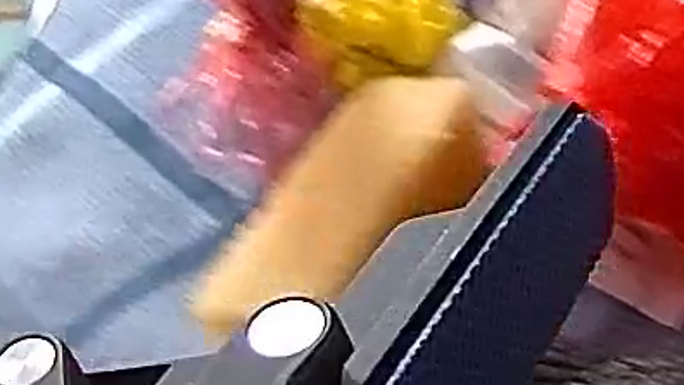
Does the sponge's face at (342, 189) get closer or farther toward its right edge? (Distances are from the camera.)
Closer
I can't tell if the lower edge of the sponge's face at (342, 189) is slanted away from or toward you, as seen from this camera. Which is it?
Toward
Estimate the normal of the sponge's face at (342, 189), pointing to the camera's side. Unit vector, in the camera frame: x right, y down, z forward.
[-0.28, -0.82, -0.49]
